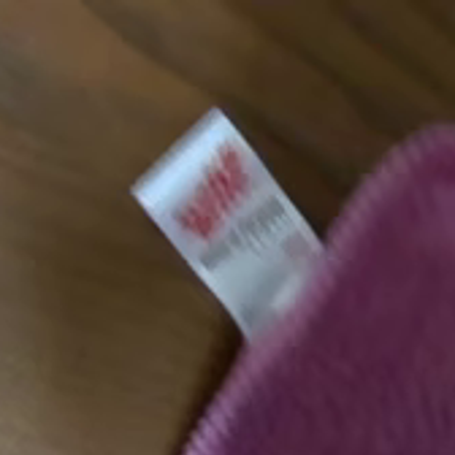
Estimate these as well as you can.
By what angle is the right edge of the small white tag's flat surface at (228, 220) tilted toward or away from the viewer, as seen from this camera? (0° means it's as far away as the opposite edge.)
17 deg away from the viewer

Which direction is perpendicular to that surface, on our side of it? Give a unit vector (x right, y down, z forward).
[0.30, -0.04, -0.95]

